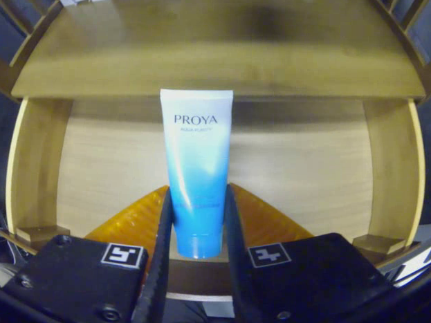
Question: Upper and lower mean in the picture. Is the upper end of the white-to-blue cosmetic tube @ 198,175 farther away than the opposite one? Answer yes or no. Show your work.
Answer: Ends: upper 199,89; lower 198,259
Axis, lower to upper (right, down, forward): x=0.02, y=-0.94, z=-0.33
Result: No

